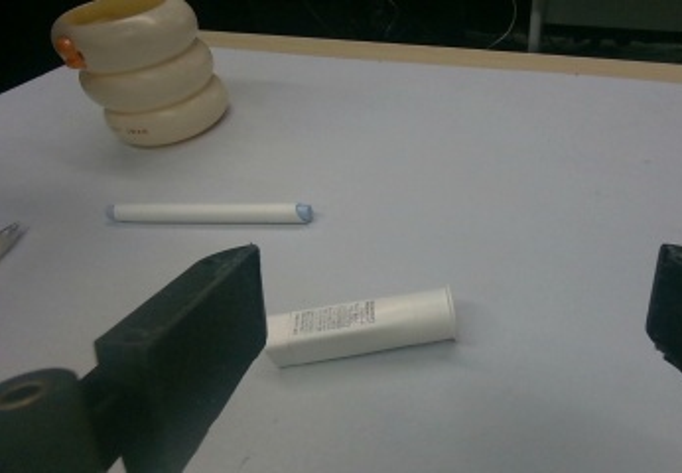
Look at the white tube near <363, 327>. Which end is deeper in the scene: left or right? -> left
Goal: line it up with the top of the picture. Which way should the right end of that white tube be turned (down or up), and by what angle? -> turn it down by 9 deg
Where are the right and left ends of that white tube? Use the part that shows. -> <456, 313> and <264, 343>
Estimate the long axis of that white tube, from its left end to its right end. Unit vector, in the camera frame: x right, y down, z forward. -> [0.97, -0.16, -0.19]
